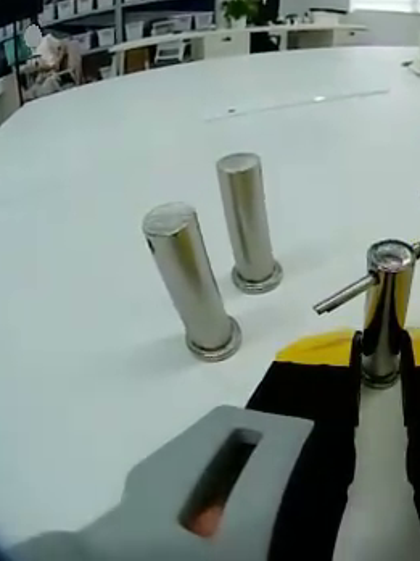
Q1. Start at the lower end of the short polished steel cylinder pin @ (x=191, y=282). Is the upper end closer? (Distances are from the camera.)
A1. Yes

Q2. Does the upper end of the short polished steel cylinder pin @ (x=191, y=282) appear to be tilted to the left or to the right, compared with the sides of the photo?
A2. To the left

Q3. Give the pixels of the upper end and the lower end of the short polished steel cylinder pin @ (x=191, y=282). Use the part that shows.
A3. (x=165, y=203) and (x=224, y=358)

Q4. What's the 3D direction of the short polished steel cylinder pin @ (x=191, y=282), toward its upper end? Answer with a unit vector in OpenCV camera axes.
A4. x=-0.23, y=-0.71, z=-0.66

